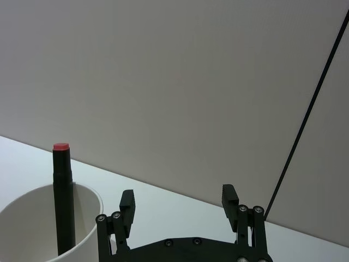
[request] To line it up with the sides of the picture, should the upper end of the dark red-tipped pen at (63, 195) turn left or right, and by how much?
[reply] Turn it right by 4°.
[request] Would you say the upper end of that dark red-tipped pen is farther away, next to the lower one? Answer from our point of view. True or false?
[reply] False.
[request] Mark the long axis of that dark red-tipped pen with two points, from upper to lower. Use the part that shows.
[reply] (60, 143) and (67, 252)
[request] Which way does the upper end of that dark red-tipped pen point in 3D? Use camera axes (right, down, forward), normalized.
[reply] x=0.02, y=-0.99, z=-0.15
